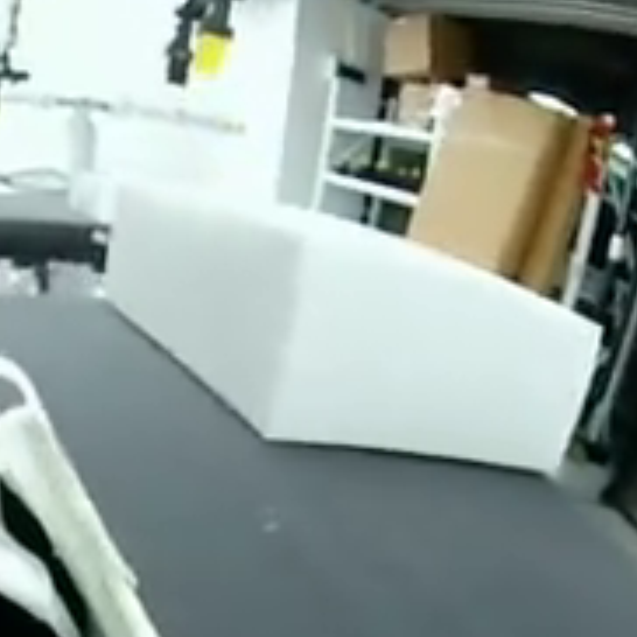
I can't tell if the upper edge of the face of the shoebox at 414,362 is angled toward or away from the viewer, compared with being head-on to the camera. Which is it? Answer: toward the viewer
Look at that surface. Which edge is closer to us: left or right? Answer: the left edge
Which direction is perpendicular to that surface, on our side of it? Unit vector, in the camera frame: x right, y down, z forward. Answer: (0.50, 0.30, -0.81)
